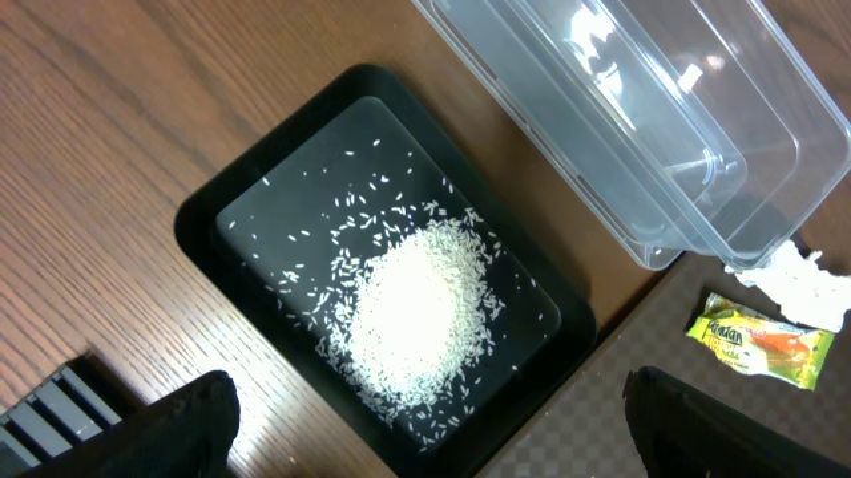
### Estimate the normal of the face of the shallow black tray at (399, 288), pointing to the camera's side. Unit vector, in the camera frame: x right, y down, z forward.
[0.15, -0.02, -0.99]

